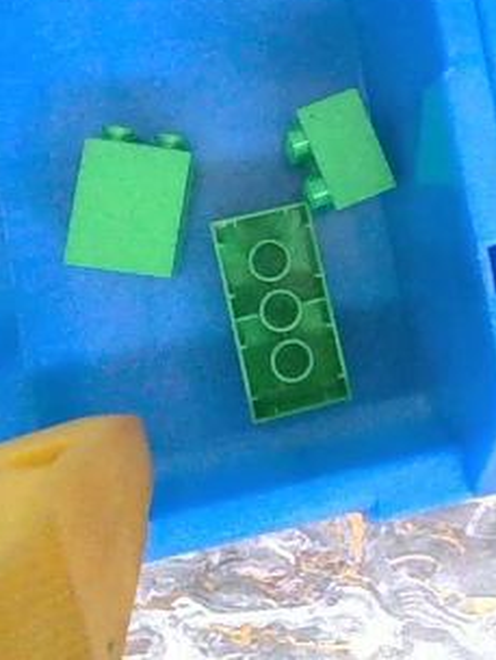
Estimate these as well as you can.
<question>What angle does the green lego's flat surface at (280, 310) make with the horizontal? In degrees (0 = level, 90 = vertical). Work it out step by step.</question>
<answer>Normal (right, down, forward): x=-0.02, y=0.10, z=-0.99
Up: x=-0.01, y=0.12, z=-0.99
Result: 1 degree.</answer>
